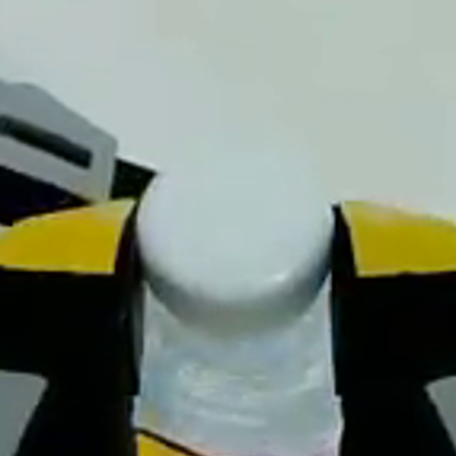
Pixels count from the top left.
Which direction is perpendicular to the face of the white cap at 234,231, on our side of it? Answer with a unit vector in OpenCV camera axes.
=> x=-0.07, y=-0.55, z=-0.83
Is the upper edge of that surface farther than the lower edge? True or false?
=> true
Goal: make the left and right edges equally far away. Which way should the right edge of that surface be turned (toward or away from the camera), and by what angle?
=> turn it 4 degrees away from the camera
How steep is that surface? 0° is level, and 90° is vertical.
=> 4 degrees
